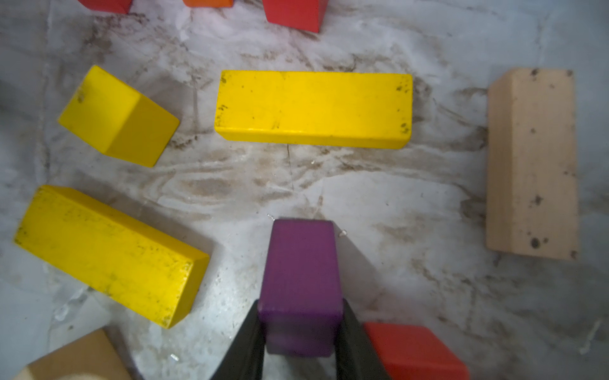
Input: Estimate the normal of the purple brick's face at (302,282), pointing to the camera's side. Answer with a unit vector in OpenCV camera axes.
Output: x=0.03, y=-0.74, z=-0.67
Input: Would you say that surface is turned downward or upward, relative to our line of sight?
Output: Upward.
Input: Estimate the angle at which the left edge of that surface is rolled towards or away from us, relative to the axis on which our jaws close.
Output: Towards us by 1 deg.
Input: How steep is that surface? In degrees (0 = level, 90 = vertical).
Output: 41 deg.
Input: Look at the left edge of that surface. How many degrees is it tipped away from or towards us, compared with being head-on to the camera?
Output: Towards us by 2 deg.
